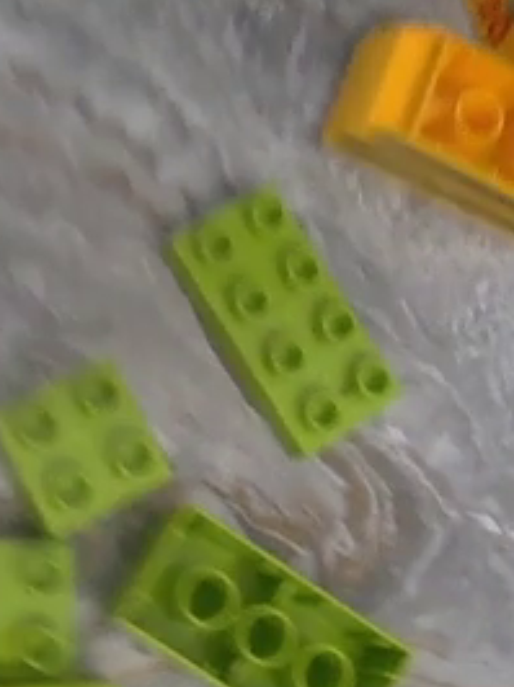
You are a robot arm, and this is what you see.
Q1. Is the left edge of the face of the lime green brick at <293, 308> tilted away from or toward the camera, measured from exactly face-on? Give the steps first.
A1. Normal (right, down, forward): (0.35, -0.20, -0.91)
Result: toward

